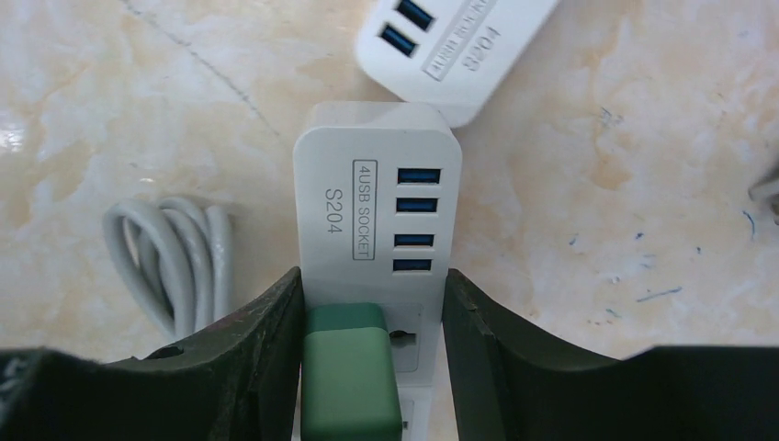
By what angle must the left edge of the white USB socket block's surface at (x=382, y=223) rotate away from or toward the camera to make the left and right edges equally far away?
turn it away from the camera by 6 degrees
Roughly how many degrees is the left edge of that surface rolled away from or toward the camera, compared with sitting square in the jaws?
toward by 6 degrees
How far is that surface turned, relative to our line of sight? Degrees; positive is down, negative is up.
27
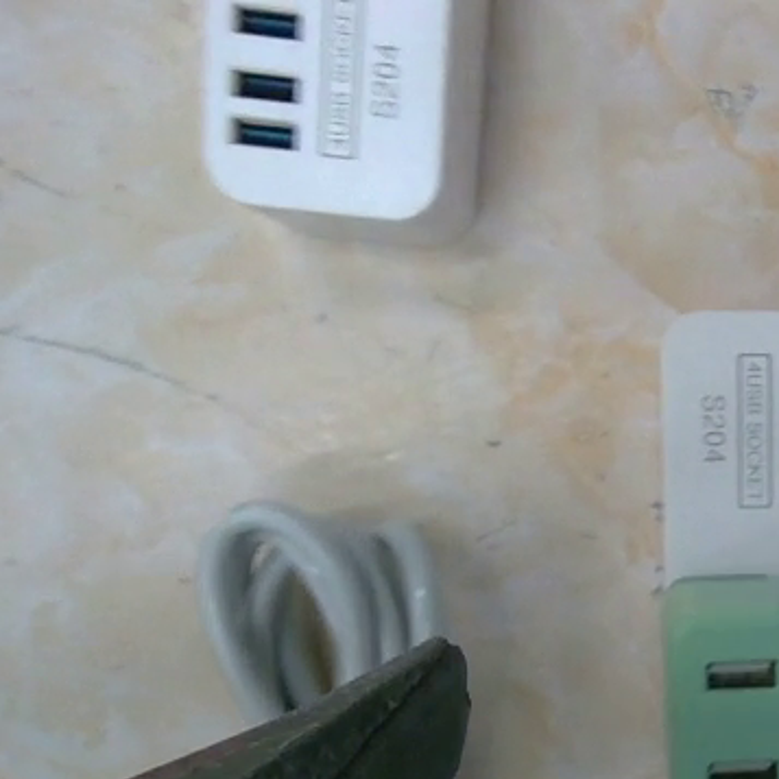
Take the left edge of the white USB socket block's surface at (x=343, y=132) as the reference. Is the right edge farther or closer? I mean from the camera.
closer
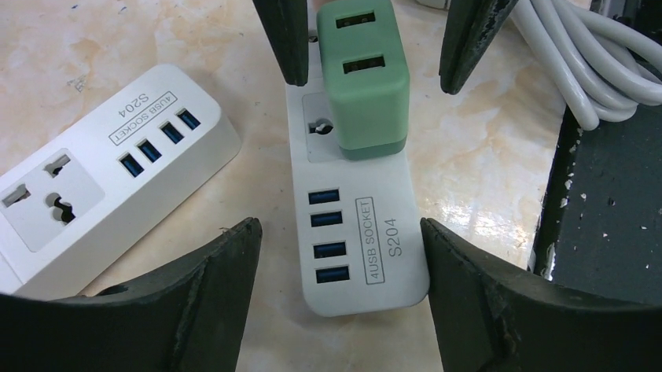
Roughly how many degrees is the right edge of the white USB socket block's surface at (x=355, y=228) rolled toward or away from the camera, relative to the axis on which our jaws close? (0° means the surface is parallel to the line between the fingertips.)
toward by 5 degrees
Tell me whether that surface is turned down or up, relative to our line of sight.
up
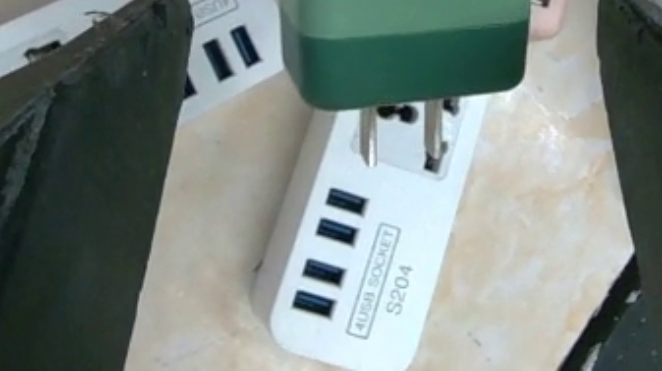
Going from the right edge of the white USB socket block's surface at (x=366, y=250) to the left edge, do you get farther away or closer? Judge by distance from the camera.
closer
